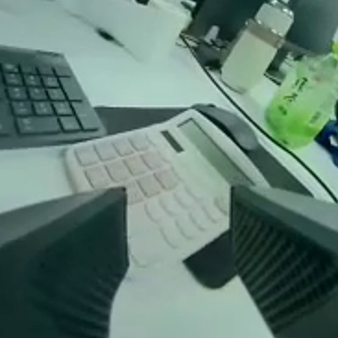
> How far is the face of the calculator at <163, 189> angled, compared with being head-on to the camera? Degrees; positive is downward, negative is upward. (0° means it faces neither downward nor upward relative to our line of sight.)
-33
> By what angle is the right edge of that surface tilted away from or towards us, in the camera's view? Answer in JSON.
{"direction": "away", "degrees": 22}
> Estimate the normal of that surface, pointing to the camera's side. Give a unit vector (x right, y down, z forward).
(0.34, -0.57, -0.75)
